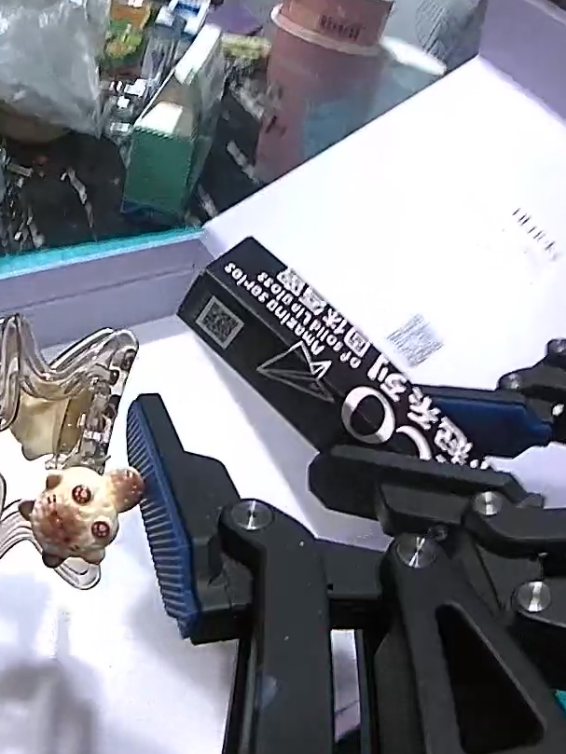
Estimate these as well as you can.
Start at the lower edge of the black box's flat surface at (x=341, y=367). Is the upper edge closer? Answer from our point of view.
no
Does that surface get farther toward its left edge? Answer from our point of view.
no
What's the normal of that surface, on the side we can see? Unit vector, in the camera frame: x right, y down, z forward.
(0.50, -0.49, -0.71)
